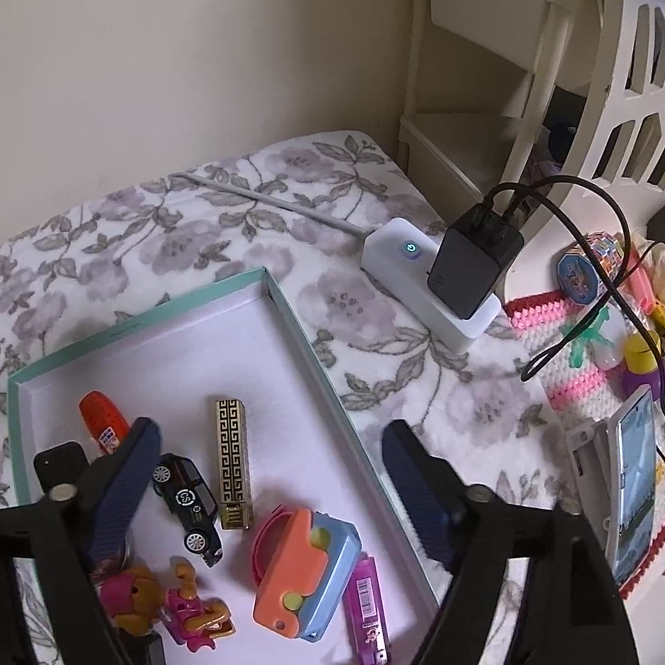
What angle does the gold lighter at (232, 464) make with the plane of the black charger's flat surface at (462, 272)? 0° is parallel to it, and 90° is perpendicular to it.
33 degrees
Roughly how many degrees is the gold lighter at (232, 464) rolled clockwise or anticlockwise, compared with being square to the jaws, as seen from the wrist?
anticlockwise by 7 degrees
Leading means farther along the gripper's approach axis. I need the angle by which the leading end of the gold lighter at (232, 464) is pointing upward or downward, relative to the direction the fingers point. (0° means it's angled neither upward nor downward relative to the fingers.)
upward by 46 degrees
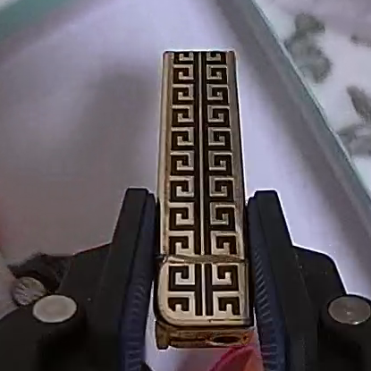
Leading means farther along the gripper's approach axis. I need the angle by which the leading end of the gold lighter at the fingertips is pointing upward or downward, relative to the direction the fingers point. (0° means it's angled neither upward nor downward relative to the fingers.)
upward by 26 degrees
